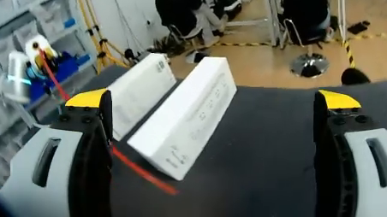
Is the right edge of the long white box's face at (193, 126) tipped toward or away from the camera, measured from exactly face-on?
away from the camera
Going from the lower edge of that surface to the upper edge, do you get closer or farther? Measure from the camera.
closer
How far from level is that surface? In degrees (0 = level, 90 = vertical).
88°
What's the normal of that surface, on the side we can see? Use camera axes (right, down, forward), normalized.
(0.78, 0.17, -0.61)
